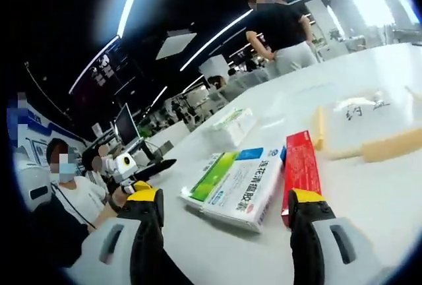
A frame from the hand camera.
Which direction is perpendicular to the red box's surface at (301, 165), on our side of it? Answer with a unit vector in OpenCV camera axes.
[-0.51, -0.81, -0.30]
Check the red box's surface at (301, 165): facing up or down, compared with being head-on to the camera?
up
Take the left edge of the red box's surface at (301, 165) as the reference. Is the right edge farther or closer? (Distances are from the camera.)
closer
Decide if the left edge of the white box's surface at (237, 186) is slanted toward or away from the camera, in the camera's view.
away
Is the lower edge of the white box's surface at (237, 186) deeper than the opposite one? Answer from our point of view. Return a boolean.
false
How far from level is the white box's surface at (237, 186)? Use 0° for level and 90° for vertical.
1°
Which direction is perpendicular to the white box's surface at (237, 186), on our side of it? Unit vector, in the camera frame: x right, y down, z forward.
[-0.52, -0.80, -0.31]
